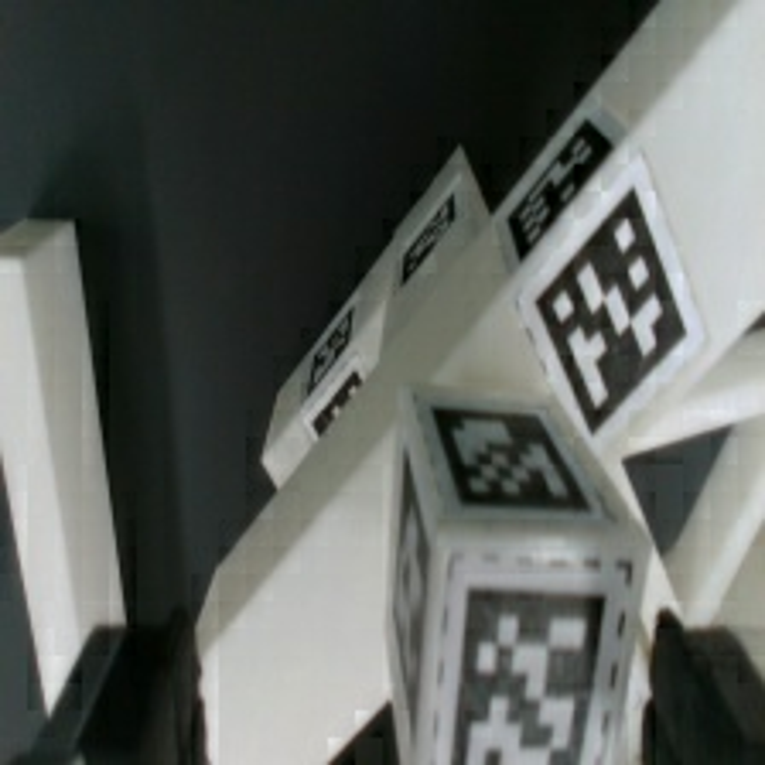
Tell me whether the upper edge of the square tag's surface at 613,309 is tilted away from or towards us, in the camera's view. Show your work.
Normal (right, down, forward): [-0.10, 0.43, -0.90]
Result: towards
